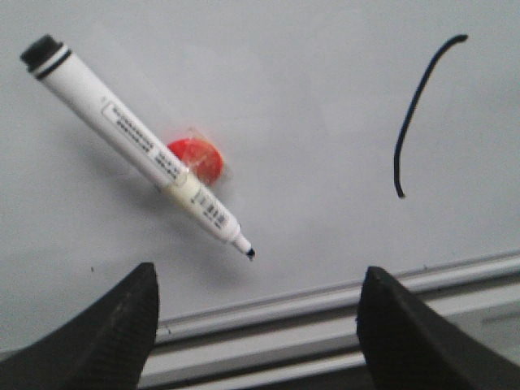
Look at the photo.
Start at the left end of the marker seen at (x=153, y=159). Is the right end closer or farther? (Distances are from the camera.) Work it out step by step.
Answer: Ends: right (x=255, y=255); left (x=31, y=45)
Axis, left to right (right, down, forward): (0.53, 0.59, 0.61)
Result: farther
